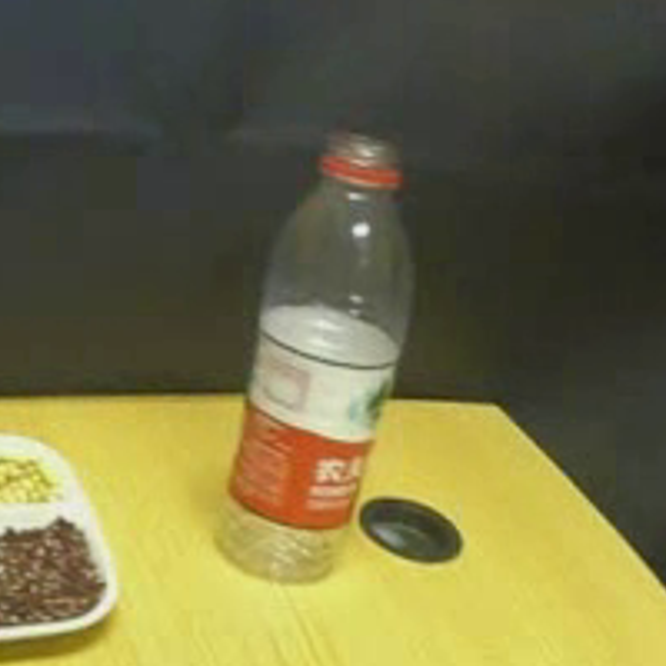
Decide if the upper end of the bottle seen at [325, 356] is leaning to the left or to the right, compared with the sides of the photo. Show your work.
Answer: Ends: upper [360, 135]; lower [270, 577]
Result: to the right
